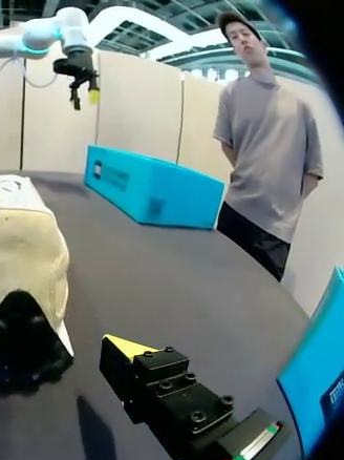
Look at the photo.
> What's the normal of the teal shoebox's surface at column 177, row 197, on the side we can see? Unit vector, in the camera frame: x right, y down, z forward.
[0.63, 0.43, -0.65]
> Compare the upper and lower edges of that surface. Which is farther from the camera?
lower
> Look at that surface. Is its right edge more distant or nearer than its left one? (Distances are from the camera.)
more distant
